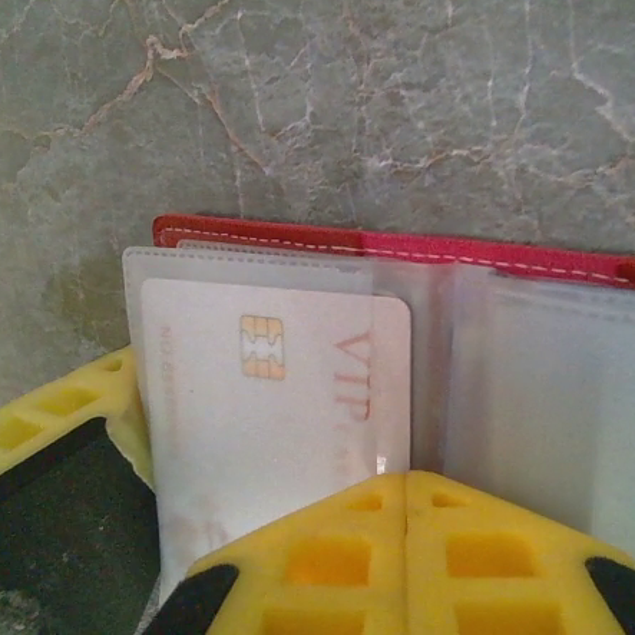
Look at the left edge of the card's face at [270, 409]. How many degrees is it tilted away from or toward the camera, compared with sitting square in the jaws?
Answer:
away by 19°
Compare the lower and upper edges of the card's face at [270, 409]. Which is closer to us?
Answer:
upper
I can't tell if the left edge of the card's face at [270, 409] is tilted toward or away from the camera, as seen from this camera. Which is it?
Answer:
away
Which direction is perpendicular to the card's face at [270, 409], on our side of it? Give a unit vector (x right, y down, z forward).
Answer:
x=-0.46, y=0.25, z=-0.85
